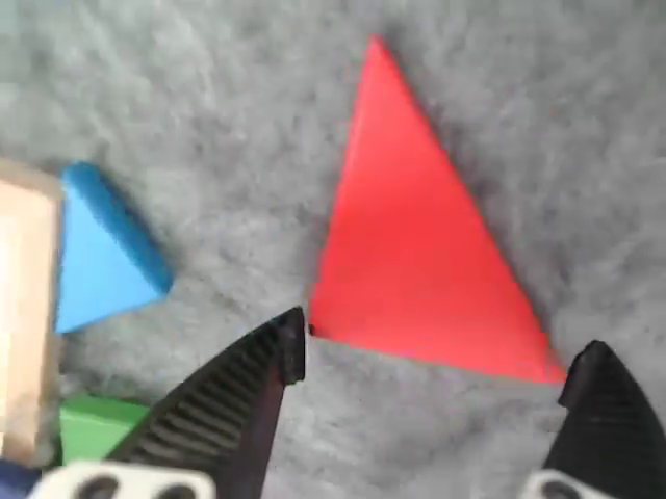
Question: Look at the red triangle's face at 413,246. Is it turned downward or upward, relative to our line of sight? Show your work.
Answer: Normal (right, down, forward): [-0.07, 0.46, -0.89]
Result: down

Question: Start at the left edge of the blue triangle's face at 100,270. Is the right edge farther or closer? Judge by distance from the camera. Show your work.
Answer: Normal (right, down, forward): [-0.09, 0.49, -0.87]
Result: closer

